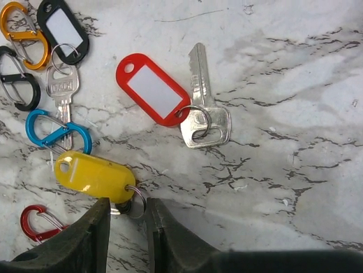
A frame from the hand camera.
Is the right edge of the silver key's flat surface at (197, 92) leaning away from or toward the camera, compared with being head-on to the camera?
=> toward
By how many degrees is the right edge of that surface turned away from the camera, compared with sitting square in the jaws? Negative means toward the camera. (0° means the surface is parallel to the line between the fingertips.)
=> -22
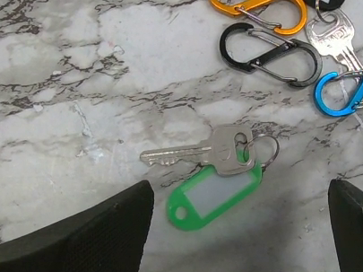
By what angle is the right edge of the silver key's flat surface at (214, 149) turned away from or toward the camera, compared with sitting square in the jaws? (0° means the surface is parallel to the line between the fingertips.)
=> 6° away
